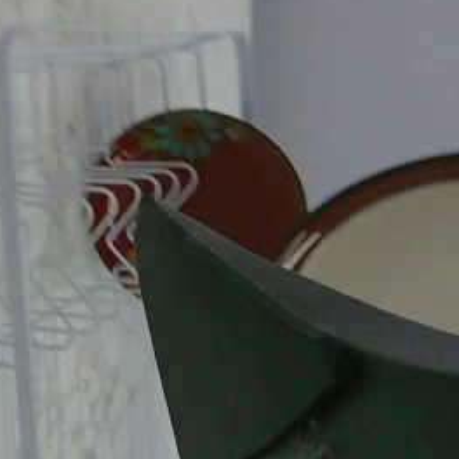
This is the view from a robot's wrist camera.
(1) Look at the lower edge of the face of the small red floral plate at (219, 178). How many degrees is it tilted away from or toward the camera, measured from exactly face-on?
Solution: 6 degrees away from the camera
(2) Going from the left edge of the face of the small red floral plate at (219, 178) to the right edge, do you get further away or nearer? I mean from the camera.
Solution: nearer
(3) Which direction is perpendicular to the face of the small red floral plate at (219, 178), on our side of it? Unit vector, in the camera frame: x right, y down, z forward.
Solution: [-0.14, 0.17, -0.98]
